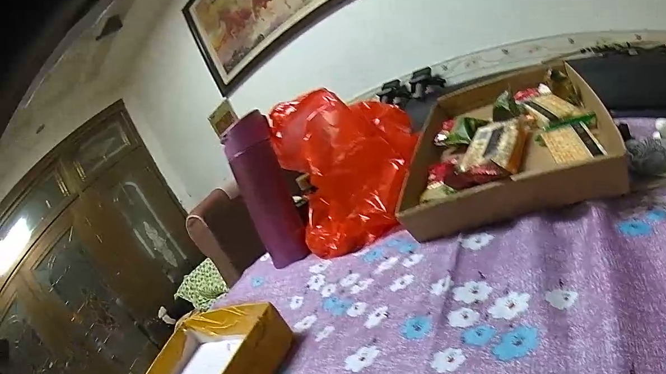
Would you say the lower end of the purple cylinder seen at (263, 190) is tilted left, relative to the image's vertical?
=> No.
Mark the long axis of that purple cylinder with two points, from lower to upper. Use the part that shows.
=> (293, 262) and (238, 117)
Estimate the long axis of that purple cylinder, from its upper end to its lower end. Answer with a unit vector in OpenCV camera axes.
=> (0.35, 0.93, 0.07)
